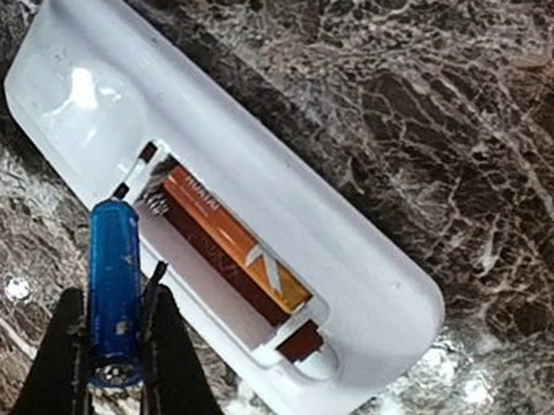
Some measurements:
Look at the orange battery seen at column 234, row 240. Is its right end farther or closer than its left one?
Closer

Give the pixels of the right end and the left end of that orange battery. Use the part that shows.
column 301, row 305 and column 169, row 174

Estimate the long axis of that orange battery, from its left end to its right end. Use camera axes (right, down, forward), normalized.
(0.72, 0.68, -0.14)

